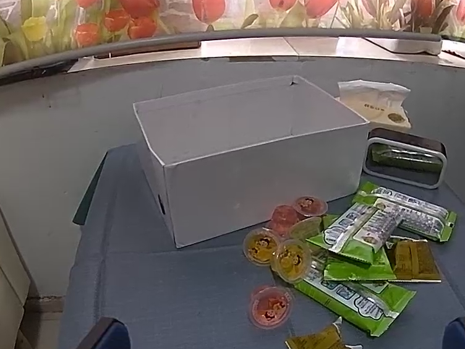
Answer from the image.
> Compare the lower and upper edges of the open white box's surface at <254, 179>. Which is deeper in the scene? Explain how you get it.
Normal (right, down, forward): x=0.39, y=0.49, z=-0.78
Result: lower
